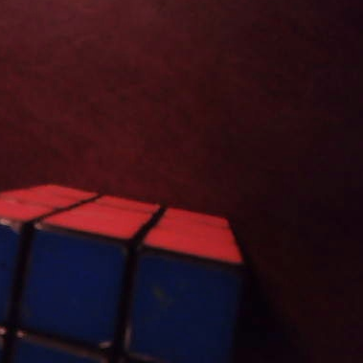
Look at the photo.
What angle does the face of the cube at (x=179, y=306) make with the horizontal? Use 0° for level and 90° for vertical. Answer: 3°
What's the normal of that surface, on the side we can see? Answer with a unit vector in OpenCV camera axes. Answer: [-0.01, 0.02, -1.00]
